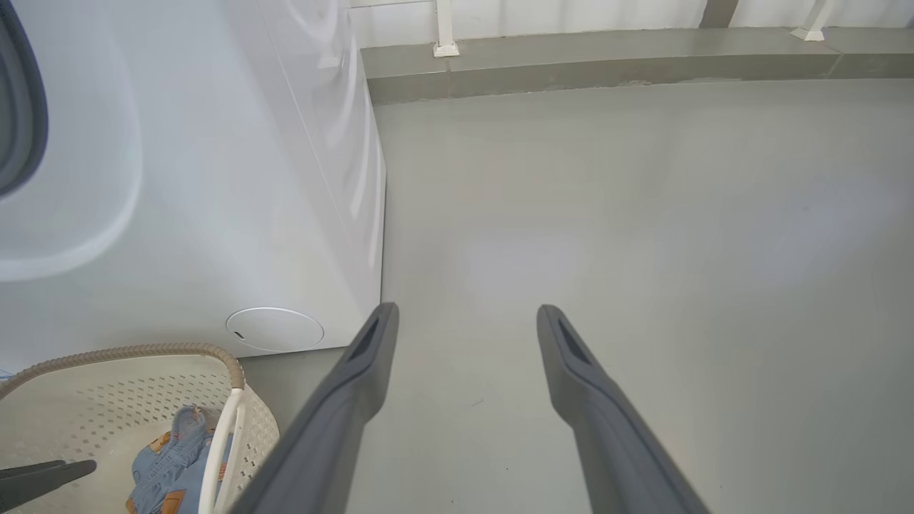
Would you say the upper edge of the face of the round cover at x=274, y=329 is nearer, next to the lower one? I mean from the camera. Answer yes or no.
yes
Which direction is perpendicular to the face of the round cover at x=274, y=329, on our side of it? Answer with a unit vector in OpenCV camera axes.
x=0.11, y=0.75, z=-0.66
